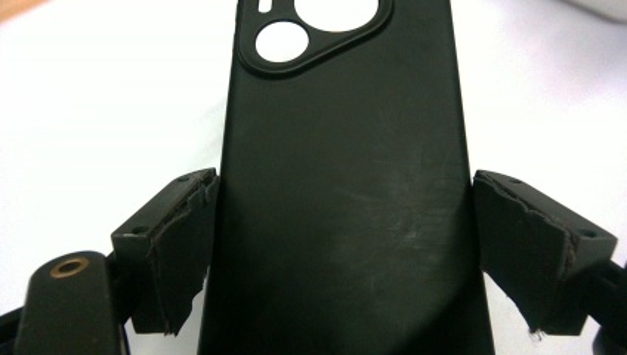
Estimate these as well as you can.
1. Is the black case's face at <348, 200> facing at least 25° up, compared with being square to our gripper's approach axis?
yes
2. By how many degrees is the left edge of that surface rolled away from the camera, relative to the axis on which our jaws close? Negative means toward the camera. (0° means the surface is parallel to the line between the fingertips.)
-1
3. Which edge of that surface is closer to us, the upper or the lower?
the lower edge
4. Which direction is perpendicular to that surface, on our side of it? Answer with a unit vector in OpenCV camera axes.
[0.02, -0.29, -0.96]
